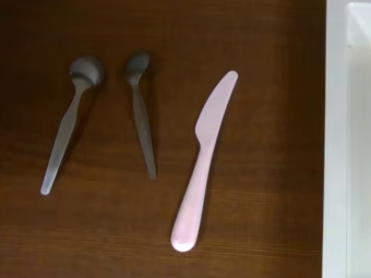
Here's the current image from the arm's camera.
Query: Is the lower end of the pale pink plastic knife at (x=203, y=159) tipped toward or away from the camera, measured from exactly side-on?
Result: toward
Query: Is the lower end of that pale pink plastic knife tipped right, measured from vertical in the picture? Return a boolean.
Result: false
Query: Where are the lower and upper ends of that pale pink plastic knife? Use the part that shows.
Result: (x=182, y=252) and (x=223, y=68)
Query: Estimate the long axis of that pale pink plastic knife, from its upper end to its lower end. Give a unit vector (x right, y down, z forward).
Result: x=-0.23, y=0.92, z=-0.31
